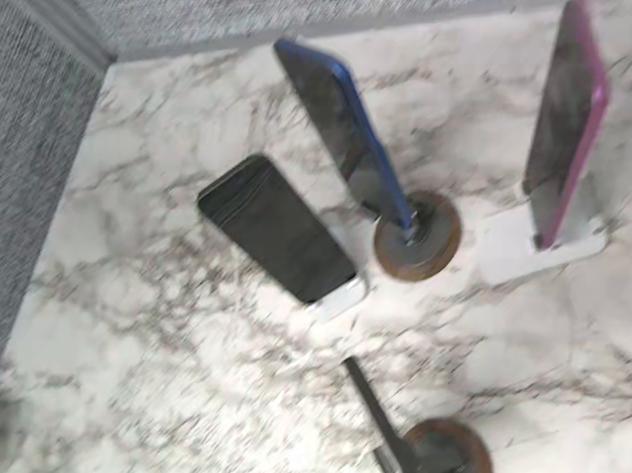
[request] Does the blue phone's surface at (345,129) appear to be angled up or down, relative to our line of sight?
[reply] down
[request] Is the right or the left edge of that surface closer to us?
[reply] right
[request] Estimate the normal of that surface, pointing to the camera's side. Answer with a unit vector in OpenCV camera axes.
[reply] x=-0.65, y=0.73, z=-0.20
